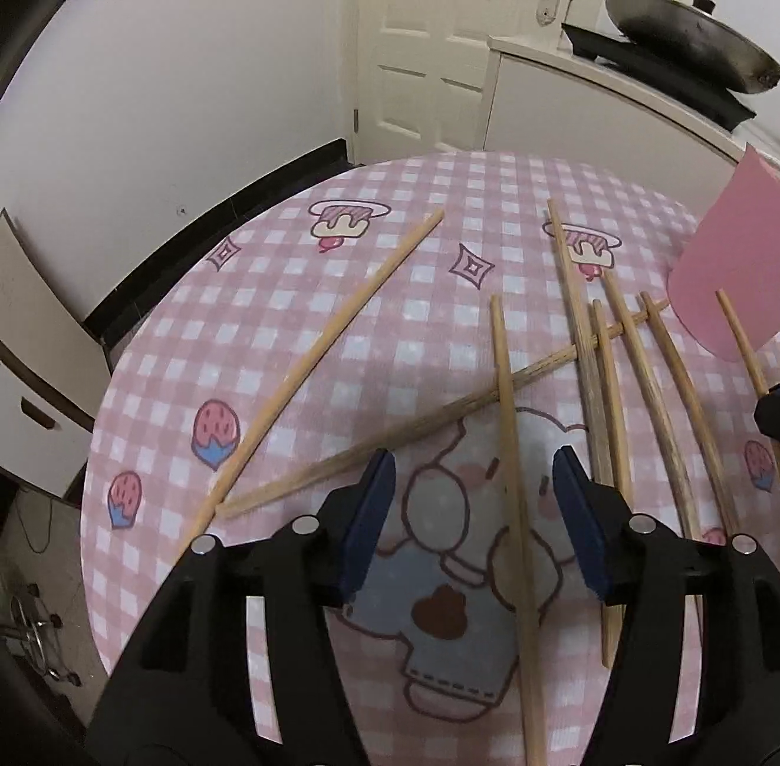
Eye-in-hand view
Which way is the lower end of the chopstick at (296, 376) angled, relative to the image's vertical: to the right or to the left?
to the left

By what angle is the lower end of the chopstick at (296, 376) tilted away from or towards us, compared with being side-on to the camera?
18° towards us

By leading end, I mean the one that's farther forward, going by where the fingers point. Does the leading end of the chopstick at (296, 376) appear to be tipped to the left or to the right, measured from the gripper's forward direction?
to the right

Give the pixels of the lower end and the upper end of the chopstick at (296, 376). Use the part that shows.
(181, 559) and (443, 210)

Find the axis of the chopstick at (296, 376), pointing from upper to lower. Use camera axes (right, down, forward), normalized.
[-0.53, 0.77, -0.35]

